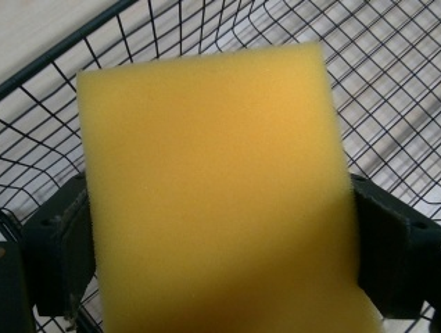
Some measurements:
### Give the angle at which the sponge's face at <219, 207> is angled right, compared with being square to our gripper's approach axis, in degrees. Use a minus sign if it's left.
4

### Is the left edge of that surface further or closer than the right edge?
Closer

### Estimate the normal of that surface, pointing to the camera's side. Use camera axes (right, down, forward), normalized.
x=0.17, y=-0.08, z=-0.98

